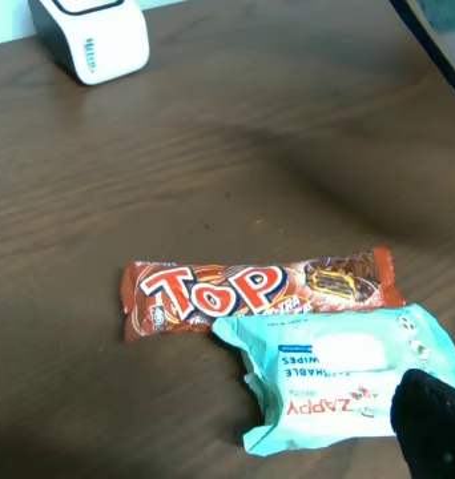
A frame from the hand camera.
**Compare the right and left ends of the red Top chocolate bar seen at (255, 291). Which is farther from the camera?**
Right

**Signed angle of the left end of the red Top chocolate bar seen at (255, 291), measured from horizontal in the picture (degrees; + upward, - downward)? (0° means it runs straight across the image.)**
-5

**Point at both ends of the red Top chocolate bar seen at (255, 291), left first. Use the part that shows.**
(121, 303) and (400, 277)

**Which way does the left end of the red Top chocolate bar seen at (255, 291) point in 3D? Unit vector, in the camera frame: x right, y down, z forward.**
(-0.99, 0.09, -0.14)

